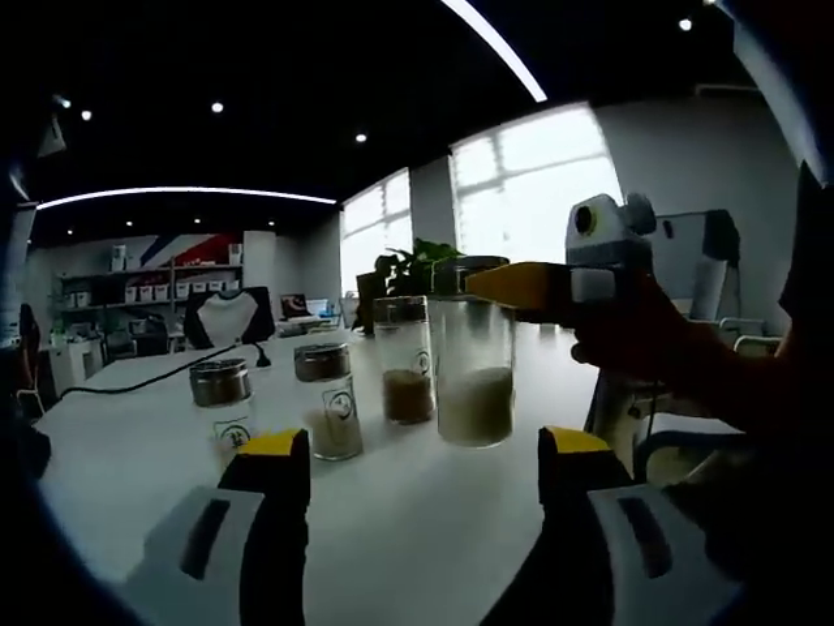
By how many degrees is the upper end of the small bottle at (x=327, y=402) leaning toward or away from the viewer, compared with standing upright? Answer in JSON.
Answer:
{"direction": "away", "degrees": 4}
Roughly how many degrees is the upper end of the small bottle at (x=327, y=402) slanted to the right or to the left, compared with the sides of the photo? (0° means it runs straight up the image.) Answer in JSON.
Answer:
{"direction": "left", "degrees": 11}
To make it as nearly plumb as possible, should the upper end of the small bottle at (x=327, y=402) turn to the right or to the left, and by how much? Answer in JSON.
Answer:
{"turn": "right", "degrees": 1}
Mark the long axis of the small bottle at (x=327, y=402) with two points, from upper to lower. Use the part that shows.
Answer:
(x=317, y=344) and (x=340, y=459)
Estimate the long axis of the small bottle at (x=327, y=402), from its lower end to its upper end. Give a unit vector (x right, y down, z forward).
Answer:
x=-0.12, y=-0.99, z=0.01
